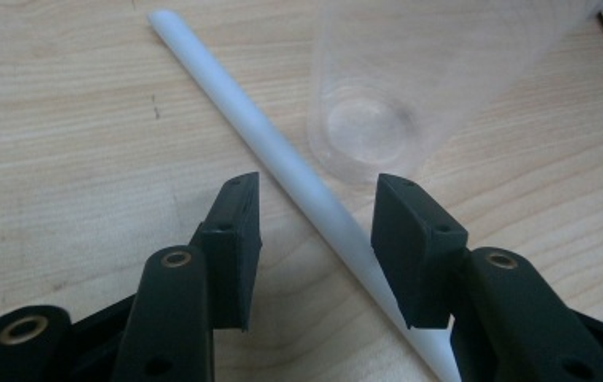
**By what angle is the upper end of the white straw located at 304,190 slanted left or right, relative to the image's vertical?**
left by 39°

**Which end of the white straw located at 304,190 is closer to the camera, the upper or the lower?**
lower

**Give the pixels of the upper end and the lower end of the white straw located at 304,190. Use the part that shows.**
157,8 and 456,381

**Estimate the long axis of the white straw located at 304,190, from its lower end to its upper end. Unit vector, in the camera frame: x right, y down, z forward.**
x=-0.61, y=-0.76, z=0.23

